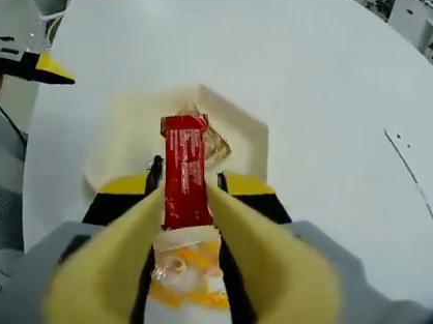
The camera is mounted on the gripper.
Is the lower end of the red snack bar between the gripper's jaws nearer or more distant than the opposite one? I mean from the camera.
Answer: nearer
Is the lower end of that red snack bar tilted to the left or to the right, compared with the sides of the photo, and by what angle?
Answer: 2° right
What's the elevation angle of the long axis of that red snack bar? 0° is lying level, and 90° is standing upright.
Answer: 2°
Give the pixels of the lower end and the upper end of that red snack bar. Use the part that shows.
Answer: [188, 229] and [183, 114]
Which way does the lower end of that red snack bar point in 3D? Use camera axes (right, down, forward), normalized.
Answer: [0.11, 0.91, -0.39]
